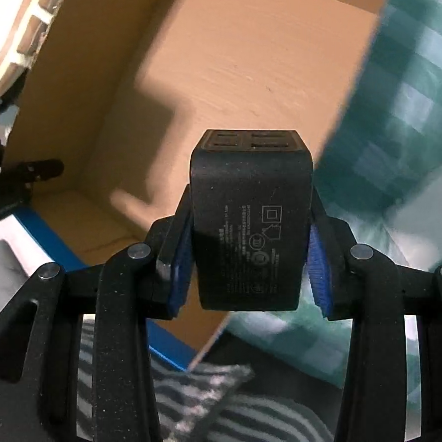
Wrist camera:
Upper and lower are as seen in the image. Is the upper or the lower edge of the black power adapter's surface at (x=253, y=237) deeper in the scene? lower
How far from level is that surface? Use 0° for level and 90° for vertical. 21 degrees
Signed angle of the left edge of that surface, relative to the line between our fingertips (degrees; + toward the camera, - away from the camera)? 2
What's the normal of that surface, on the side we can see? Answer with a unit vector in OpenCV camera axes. [-0.04, 0.43, -0.90]
